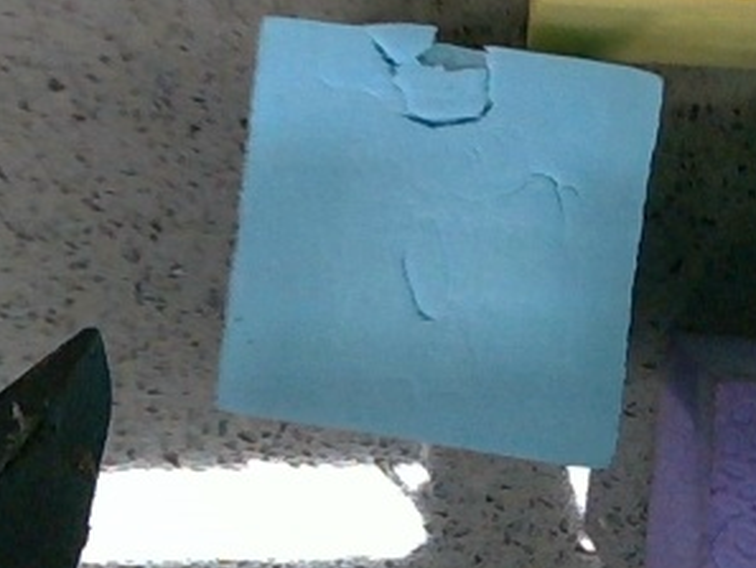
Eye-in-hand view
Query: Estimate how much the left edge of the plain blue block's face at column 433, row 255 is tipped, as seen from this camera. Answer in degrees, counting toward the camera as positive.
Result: -4
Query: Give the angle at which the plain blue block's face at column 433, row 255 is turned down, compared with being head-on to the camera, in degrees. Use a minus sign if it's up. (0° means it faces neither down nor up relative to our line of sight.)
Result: 3
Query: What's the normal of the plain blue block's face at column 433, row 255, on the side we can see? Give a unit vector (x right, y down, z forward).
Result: x=-0.12, y=0.08, z=-0.99
